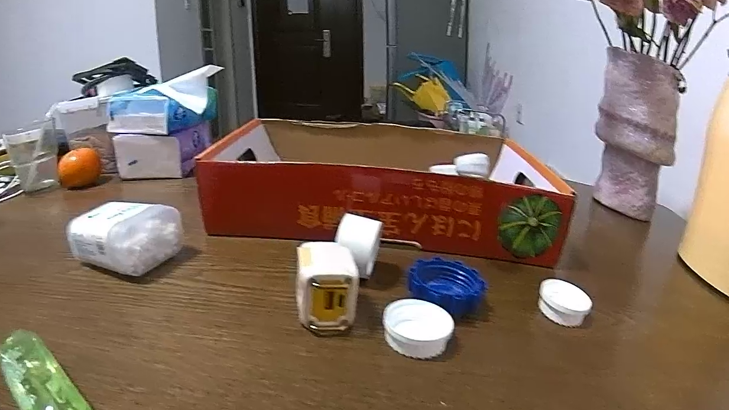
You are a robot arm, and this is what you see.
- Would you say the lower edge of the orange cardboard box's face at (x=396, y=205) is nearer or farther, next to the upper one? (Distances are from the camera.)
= Farther.
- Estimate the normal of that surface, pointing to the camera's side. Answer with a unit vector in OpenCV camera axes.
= [-0.03, 0.39, -0.92]
